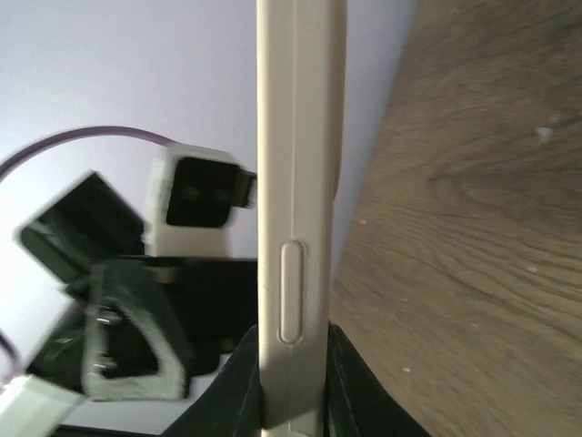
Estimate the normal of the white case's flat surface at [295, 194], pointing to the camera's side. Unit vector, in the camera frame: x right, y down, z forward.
[0.01, 0.19, -0.98]
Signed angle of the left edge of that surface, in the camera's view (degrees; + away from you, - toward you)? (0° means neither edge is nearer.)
-1
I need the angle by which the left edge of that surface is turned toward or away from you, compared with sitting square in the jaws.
toward me by 1°
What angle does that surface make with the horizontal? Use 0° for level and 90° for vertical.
80°
